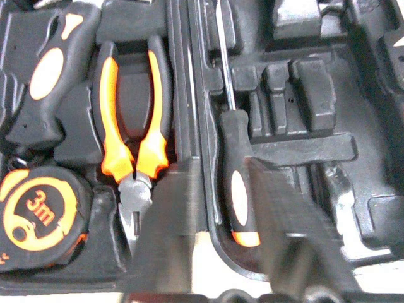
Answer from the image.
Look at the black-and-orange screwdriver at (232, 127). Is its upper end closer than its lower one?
No
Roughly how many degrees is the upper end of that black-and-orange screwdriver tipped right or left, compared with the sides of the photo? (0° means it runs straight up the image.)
Left by 6 degrees
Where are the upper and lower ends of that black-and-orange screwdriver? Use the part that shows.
(218, 0) and (244, 246)
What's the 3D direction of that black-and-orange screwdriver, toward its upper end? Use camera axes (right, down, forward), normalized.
x=-0.06, y=-0.95, z=0.30
